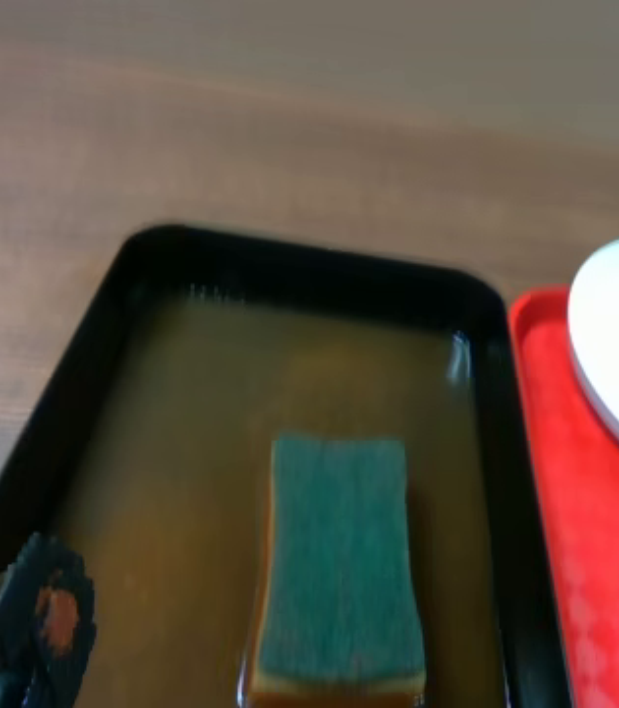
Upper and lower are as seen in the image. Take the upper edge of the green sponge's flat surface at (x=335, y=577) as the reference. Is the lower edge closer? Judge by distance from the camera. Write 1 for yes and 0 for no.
1
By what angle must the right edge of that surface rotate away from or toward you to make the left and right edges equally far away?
Turn it toward me by 7 deg
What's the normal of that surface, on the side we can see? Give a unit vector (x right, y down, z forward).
[0.08, -0.70, -0.71]
